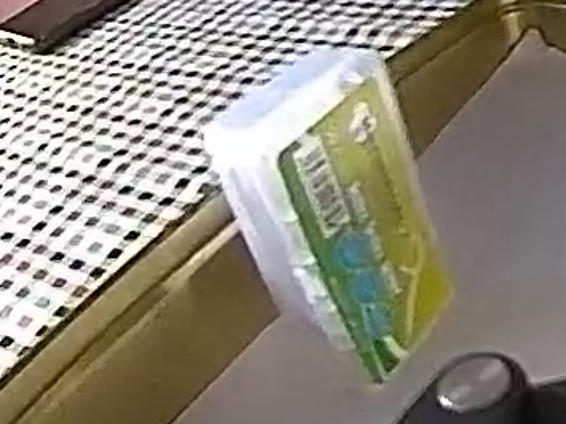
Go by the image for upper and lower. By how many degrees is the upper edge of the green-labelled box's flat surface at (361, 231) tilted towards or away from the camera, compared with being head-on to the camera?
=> Towards the camera by 10 degrees
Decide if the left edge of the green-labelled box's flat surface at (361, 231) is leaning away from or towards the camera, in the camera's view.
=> Towards the camera
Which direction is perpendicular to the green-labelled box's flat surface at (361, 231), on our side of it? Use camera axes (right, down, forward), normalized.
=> (0.65, 0.13, -0.75)
